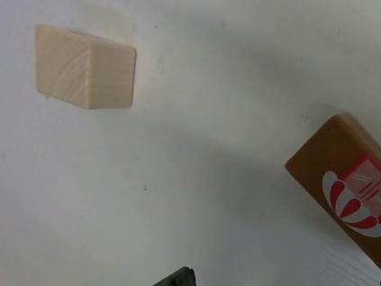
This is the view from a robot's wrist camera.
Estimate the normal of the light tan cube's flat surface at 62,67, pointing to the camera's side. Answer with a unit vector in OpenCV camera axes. (-0.49, 0.13, -0.86)
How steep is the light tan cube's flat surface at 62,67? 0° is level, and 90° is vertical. 2°
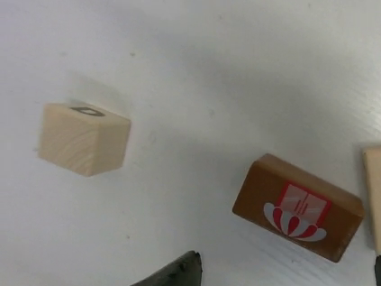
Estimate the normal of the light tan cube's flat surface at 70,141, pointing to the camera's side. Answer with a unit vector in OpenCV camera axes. (-0.36, 0.11, -0.93)
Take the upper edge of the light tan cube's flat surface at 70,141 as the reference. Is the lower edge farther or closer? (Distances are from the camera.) farther
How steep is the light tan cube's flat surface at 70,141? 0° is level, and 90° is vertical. 2°
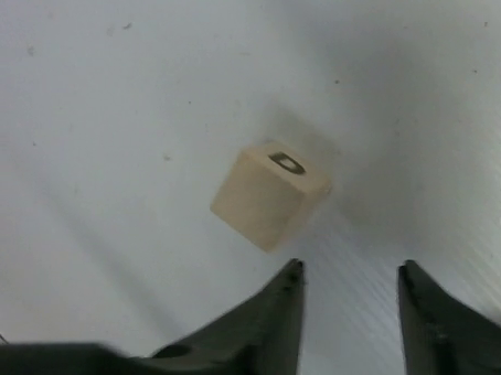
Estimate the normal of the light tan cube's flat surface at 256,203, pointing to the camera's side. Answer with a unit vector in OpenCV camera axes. (-0.53, 0.05, -0.84)
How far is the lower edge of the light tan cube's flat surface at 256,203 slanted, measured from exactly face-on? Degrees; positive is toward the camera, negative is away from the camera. -5
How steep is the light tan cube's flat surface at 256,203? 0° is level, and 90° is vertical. 8°
